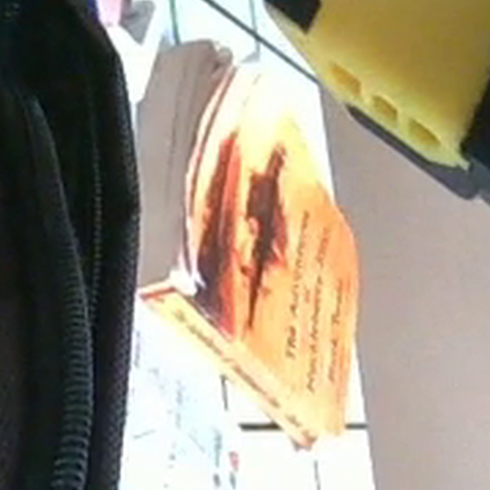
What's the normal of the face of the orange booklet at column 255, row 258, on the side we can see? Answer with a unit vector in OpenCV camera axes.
(0.91, -0.10, -0.40)
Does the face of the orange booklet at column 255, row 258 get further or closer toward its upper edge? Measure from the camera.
further
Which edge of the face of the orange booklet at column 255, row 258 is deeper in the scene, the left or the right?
right
